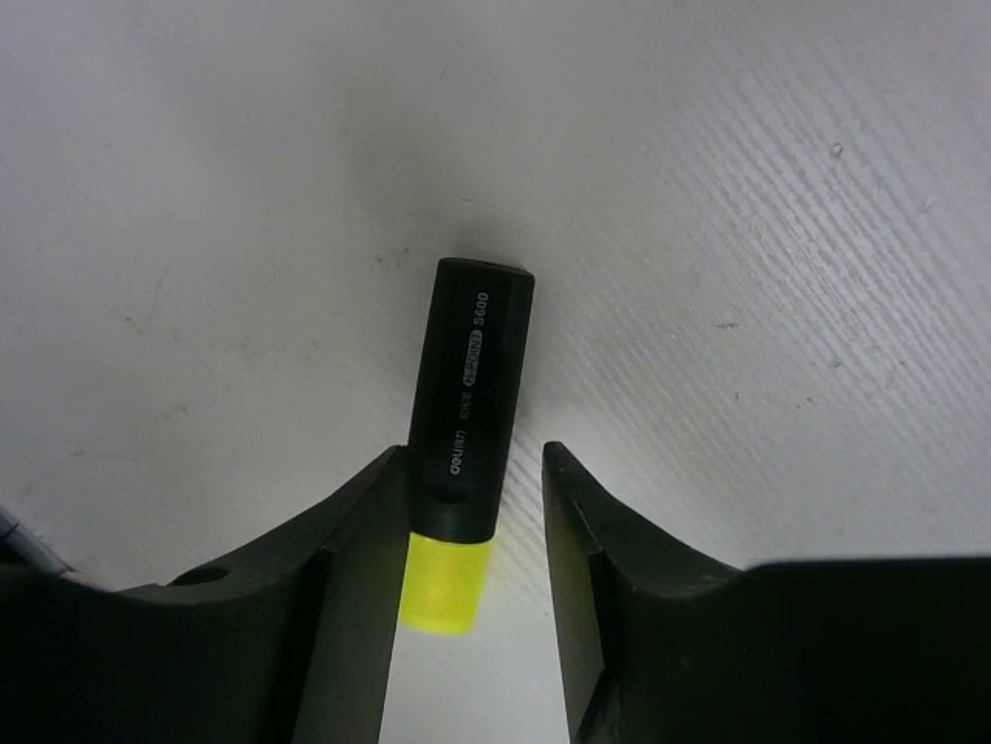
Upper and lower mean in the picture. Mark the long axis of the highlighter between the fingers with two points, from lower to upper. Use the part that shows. x=439, y=634 and x=480, y=261
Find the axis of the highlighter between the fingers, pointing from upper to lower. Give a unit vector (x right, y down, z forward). x=-0.12, y=0.97, z=0.22
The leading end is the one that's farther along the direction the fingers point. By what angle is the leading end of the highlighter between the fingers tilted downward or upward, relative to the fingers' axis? 53 degrees up
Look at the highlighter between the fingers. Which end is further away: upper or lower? Lower
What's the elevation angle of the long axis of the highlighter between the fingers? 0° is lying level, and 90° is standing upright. 8 degrees
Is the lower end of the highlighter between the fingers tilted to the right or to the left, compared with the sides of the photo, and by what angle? 6 degrees left
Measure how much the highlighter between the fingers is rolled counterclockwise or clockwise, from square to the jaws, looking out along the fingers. 10 degrees CW
